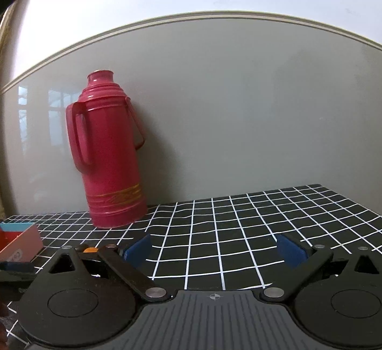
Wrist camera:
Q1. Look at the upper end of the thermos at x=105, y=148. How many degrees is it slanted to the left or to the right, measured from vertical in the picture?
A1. 7 degrees to the left

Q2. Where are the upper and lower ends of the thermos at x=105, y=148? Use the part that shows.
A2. x=101, y=69 and x=121, y=226

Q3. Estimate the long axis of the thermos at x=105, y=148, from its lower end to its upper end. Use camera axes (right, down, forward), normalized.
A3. x=-0.11, y=-0.98, z=-0.19

